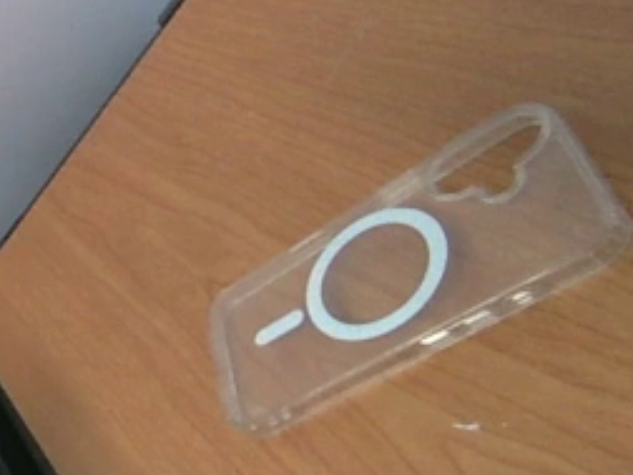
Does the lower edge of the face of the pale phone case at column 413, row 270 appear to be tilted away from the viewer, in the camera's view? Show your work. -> Normal (right, down, forward): [-0.59, -0.46, -0.66]
Result: No
